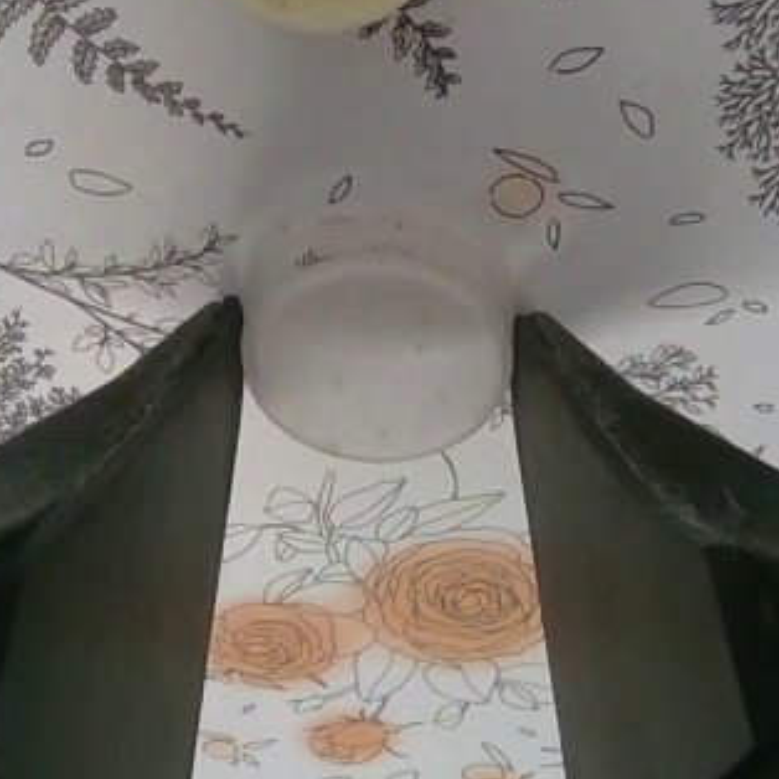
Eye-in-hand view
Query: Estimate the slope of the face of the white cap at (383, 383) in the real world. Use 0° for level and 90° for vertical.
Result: 5 degrees.
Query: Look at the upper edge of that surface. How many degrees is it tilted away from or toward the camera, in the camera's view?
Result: 46 degrees toward the camera.
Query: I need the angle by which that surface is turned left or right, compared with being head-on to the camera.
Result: 4 degrees right.
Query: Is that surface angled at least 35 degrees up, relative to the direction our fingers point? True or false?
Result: False.
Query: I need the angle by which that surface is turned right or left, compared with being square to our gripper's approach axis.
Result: 3 degrees right.
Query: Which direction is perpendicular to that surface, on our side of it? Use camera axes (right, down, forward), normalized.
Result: x=0.05, y=0.72, z=-0.69
